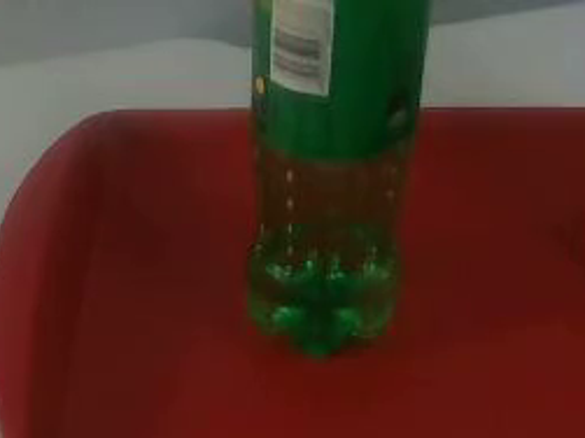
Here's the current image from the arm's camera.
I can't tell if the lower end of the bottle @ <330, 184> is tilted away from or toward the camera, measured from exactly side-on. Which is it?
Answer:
Away
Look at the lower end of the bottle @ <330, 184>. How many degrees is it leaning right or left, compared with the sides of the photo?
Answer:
4 degrees left
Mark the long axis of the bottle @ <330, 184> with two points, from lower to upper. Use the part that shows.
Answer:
<318, 355> and <344, 0>
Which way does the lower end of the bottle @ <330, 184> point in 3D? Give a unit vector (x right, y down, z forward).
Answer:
x=-0.02, y=0.76, z=0.65
